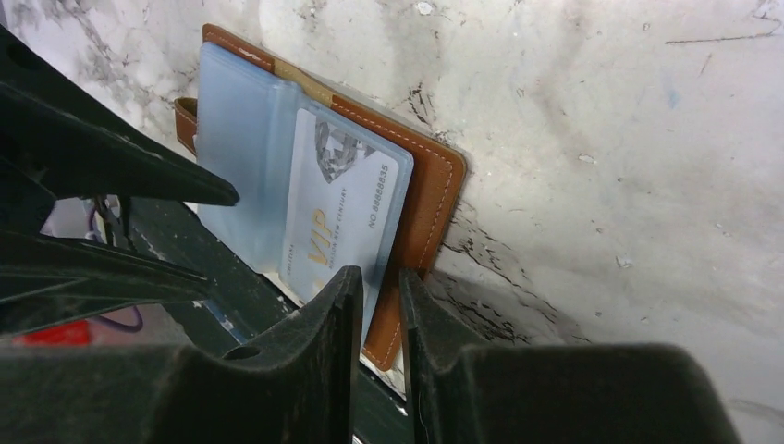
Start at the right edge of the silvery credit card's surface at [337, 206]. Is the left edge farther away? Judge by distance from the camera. yes
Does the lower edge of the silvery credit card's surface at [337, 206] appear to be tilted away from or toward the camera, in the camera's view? away
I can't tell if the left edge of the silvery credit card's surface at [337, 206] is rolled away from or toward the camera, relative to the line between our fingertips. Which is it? away
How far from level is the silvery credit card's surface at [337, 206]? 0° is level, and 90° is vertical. 1 deg
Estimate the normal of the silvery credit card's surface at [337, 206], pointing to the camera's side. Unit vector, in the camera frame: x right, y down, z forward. x=-0.65, y=0.25, z=-0.71
